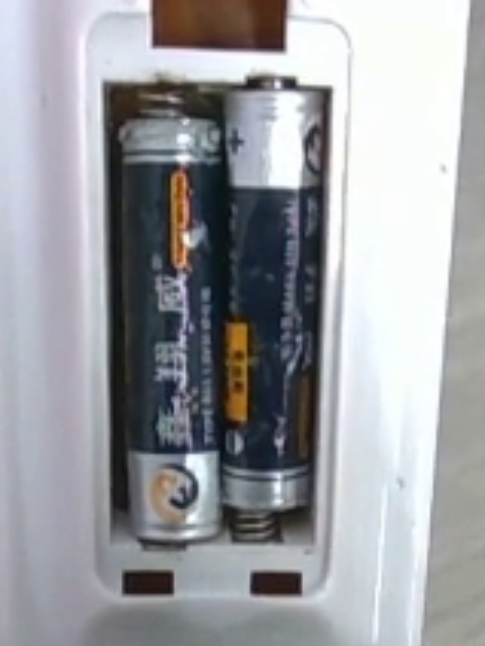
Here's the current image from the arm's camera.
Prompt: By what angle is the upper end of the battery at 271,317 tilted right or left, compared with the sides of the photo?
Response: 1° right

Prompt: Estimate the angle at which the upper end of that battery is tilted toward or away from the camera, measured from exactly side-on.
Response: 6° toward the camera

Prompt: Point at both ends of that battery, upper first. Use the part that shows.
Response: 275,80 and 267,538

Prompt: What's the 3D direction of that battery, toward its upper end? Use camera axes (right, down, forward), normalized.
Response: x=0.01, y=-0.99, z=-0.11

